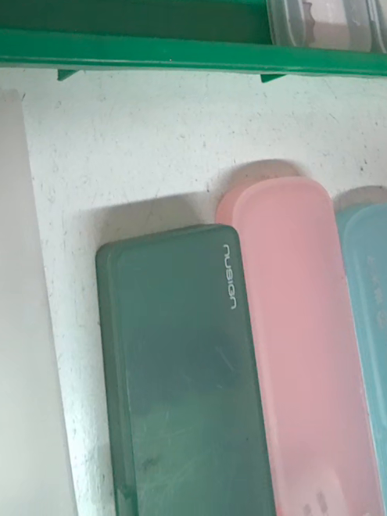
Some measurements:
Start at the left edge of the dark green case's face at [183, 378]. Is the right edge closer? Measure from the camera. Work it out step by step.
Normal (right, down, forward): [0.54, 0.10, -0.84]
Result: no
